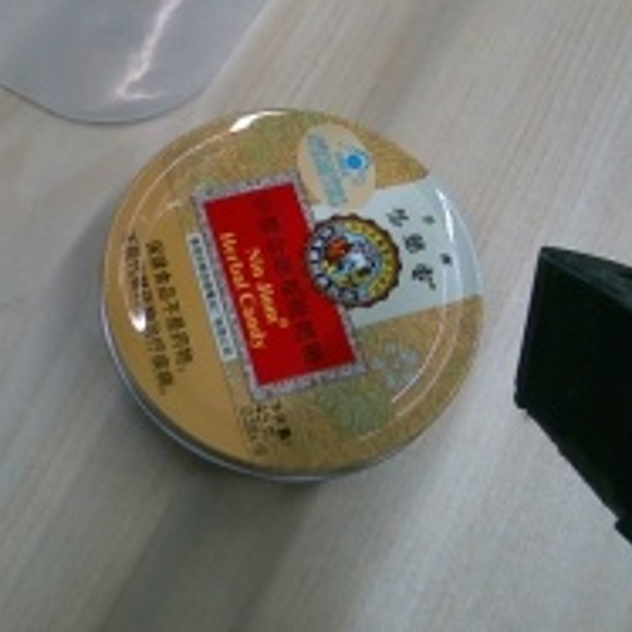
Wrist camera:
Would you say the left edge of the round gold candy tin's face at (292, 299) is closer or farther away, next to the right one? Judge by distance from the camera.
closer
